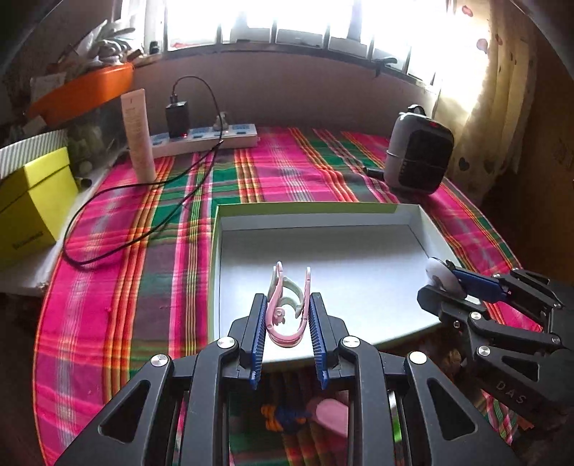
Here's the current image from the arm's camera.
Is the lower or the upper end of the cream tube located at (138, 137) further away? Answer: the lower end
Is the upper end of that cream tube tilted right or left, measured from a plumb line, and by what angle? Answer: right by 2°
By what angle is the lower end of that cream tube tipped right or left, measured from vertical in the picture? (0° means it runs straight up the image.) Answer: right by 10°
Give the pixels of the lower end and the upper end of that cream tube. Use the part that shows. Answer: (148, 183) and (132, 91)
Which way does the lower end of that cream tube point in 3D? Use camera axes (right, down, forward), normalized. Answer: [-0.07, 0.77, 0.64]
